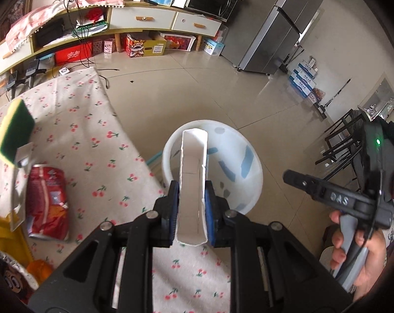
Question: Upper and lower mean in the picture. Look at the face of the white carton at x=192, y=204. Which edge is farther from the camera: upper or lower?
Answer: The upper edge.

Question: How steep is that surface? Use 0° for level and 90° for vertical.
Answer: 14°.

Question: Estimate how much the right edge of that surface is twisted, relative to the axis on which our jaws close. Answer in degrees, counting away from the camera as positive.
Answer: 4

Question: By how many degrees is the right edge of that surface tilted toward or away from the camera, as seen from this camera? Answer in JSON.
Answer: {"direction": "away", "degrees": 6}

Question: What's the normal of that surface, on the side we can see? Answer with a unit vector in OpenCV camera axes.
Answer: [0.13, -0.48, -0.87]

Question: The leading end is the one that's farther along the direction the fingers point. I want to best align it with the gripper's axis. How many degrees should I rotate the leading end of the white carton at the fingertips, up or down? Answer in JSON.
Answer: {"turn": "down", "degrees": 44}

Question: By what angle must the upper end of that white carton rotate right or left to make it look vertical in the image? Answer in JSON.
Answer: {"turn": "left", "degrees": 3}

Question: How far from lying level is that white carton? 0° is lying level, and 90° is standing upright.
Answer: 3°.

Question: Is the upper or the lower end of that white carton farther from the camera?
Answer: The upper end.

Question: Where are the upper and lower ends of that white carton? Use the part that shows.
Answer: x=194, y=128 and x=189, y=245

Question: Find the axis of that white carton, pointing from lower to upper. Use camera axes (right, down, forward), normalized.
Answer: [0.03, -0.89, 0.46]

